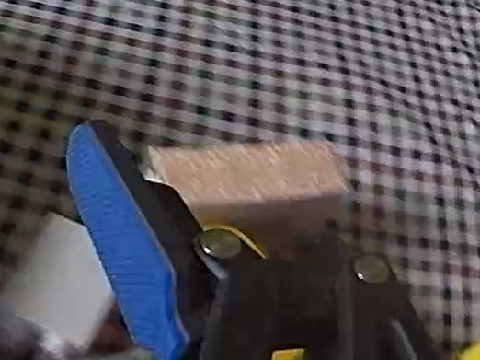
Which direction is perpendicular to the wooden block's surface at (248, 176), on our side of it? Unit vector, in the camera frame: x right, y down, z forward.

(0.36, -0.58, -0.73)

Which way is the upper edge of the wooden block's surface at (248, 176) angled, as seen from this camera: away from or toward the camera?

away from the camera

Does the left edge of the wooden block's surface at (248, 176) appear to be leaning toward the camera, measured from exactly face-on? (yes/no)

yes

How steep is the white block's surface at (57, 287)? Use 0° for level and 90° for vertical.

2°

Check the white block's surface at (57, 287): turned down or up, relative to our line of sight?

up

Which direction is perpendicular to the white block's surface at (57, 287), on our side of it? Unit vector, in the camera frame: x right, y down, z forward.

(0.31, -0.53, -0.79)

